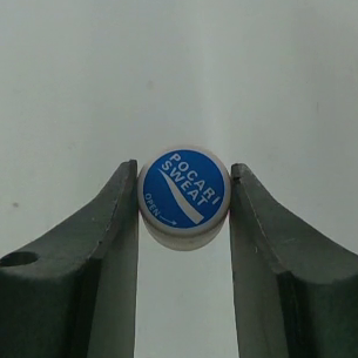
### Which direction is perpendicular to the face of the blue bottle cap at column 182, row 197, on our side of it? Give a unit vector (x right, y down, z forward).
x=-0.02, y=-0.29, z=-0.96

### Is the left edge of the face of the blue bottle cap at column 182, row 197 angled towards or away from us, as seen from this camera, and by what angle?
Away by 1°

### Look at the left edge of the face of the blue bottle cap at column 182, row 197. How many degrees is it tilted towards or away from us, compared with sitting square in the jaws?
Towards by 1°

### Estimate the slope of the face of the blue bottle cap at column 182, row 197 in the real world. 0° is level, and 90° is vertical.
16°

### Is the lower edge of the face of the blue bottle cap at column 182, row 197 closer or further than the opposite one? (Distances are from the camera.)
Closer

